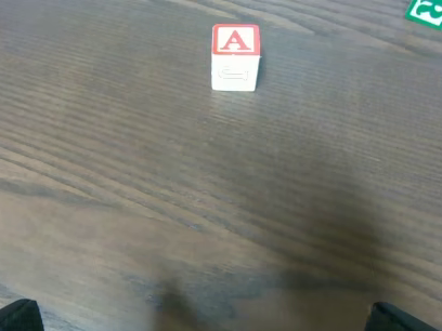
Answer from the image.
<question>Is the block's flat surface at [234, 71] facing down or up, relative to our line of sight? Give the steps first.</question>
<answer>Normal (right, down, forward): x=-0.06, y=0.83, z=-0.55
Result: down</answer>
